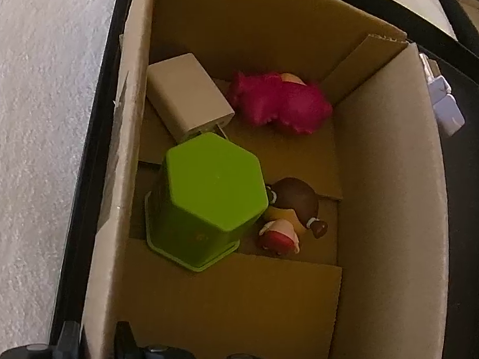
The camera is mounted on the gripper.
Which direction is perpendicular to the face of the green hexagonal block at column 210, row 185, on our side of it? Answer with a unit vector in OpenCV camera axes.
(0.39, -0.50, -0.77)
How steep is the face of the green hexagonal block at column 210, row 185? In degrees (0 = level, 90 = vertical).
12°
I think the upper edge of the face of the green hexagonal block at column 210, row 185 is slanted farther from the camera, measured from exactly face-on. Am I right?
yep
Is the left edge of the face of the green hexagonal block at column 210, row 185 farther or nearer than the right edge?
nearer
